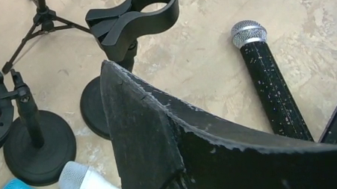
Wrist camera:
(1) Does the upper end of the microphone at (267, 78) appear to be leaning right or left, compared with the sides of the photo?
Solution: Left
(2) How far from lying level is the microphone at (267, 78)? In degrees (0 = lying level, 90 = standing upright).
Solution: 3 degrees
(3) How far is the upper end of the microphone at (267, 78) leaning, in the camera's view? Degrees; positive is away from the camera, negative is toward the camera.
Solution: 24
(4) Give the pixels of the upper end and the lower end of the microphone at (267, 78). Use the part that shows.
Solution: (243, 21) and (295, 142)
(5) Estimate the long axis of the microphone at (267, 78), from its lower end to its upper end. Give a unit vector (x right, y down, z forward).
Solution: x=-0.14, y=-0.91, z=0.39
